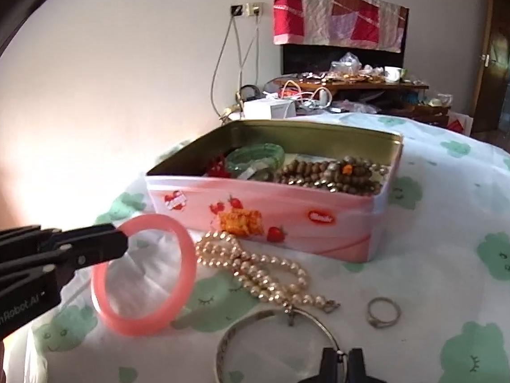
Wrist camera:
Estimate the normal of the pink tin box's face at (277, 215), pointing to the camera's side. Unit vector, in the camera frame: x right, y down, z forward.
(-0.49, 0.44, -0.75)
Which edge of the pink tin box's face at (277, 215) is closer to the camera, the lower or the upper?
Upper
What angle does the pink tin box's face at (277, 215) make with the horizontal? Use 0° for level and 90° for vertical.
87 degrees
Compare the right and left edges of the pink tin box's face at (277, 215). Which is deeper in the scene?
Left
